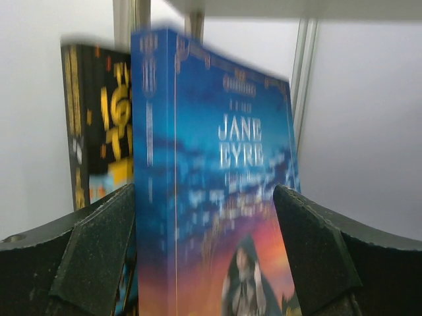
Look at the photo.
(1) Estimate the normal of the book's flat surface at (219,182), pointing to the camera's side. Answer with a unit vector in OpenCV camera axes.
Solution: (0.71, -0.02, -0.70)
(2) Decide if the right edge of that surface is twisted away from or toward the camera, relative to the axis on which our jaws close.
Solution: away
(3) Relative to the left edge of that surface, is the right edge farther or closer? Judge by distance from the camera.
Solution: farther
